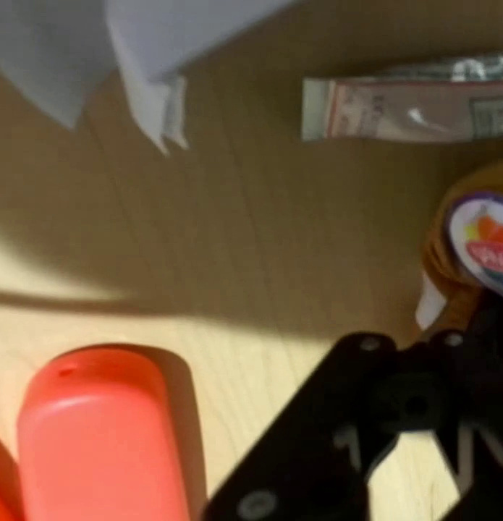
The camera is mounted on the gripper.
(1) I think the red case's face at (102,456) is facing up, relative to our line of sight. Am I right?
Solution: no
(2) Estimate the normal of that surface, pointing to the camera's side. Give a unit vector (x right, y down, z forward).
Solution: [0.09, 0.51, -0.85]
